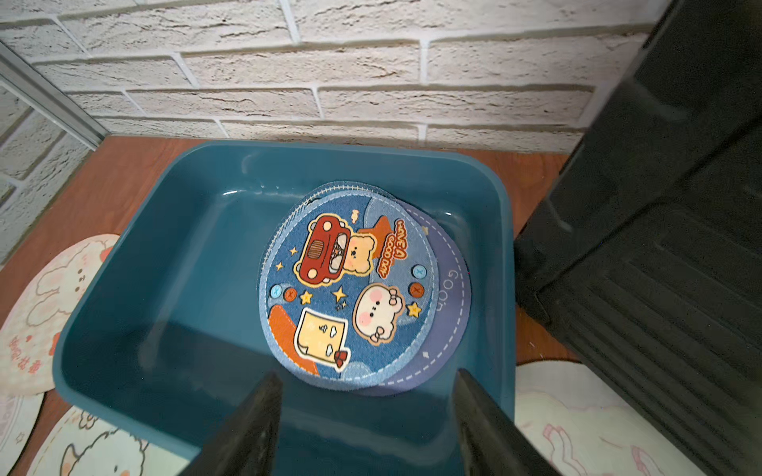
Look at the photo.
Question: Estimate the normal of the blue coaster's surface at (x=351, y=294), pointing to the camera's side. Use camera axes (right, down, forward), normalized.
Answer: x=-0.10, y=-0.42, z=-0.90

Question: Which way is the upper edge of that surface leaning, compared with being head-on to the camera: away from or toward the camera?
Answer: Away.

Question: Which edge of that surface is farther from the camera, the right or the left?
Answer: Left.

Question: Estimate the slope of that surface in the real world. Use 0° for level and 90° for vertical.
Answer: 2°.

